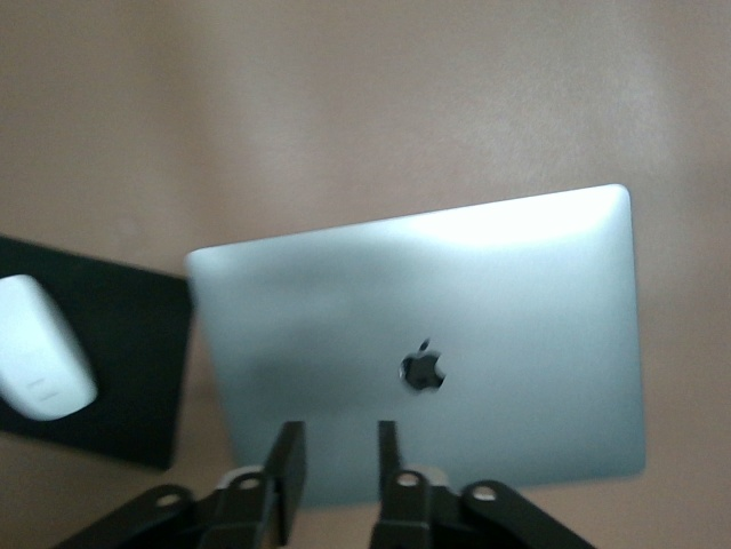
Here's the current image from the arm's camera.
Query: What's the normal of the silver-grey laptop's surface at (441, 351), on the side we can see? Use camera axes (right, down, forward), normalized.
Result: [-0.07, 0.16, -0.99]
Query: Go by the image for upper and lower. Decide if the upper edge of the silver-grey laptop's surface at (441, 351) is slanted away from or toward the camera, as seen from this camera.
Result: Toward the camera.
